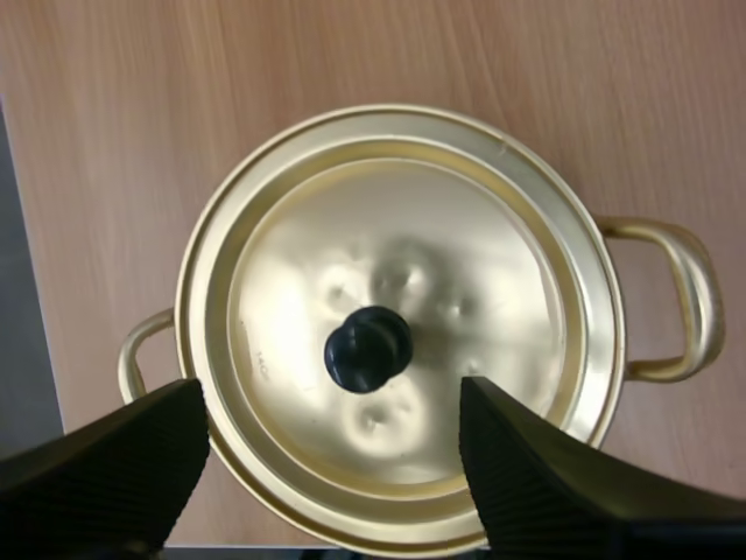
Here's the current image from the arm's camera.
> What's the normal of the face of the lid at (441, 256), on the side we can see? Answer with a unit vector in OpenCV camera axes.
(-0.27, 0.04, -0.96)
